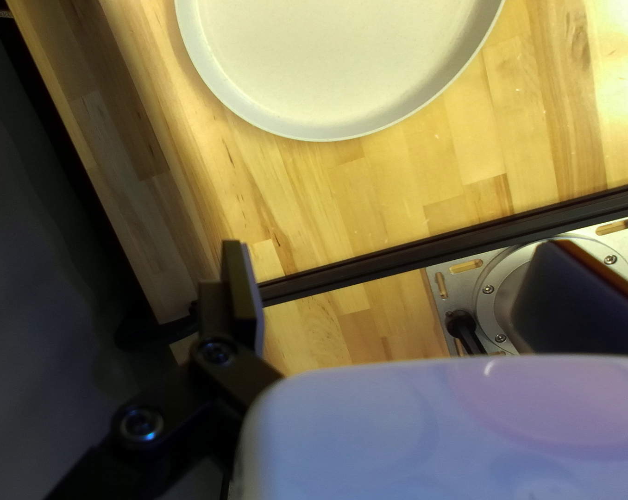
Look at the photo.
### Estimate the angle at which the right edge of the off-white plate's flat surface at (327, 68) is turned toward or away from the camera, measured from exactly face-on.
4 deg away

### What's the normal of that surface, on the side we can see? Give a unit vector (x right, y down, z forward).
[0.04, 0.39, -0.92]

